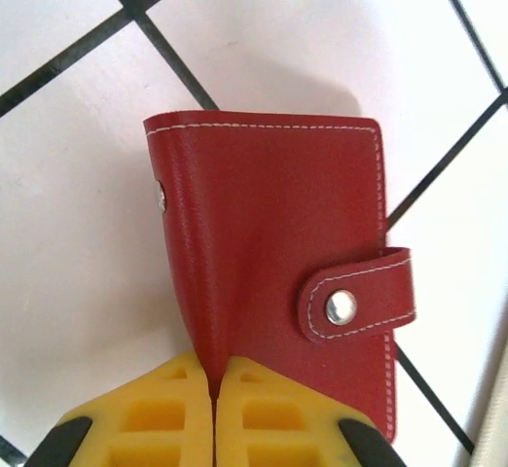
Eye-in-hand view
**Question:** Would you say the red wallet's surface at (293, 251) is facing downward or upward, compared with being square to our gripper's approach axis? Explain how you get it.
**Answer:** Normal (right, down, forward): x=0.54, y=0.05, z=-0.84
Fingers: x=-0.10, y=-0.44, z=0.89
Result: Upward.

